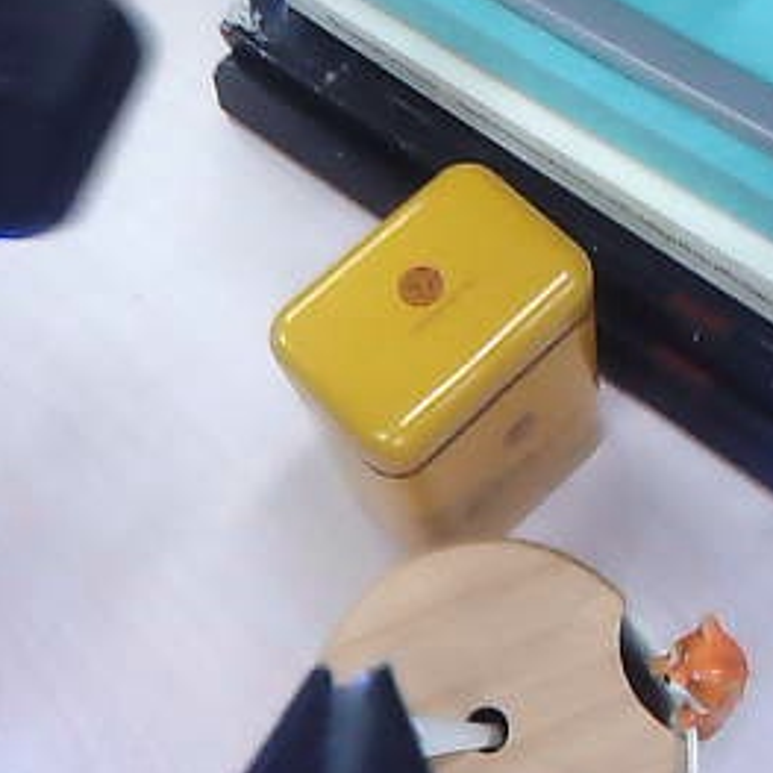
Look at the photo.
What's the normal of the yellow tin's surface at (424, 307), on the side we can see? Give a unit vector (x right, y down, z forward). [-0.17, -0.35, -0.92]
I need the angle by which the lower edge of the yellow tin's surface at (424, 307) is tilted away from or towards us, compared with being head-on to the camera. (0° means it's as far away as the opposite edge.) towards us by 24 degrees
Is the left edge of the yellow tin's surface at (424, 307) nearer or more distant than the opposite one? more distant
